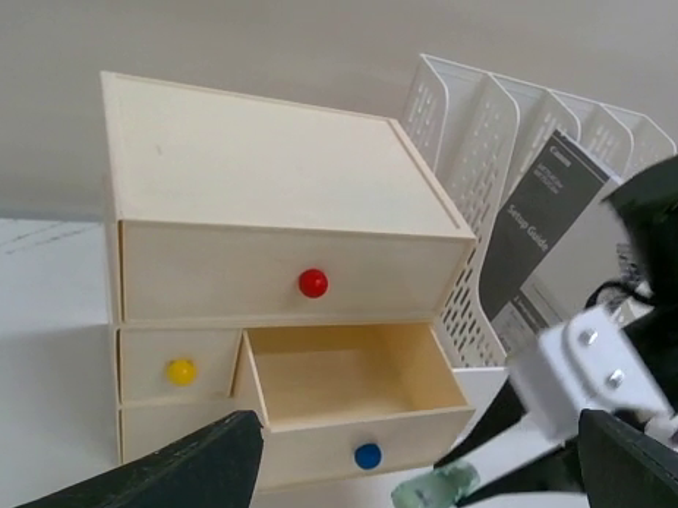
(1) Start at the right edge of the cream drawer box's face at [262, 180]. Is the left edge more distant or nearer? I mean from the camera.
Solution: nearer
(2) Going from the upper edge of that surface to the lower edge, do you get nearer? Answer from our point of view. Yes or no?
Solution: yes
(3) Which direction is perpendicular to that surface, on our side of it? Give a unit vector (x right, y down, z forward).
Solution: x=0.24, y=-0.78, z=-0.58
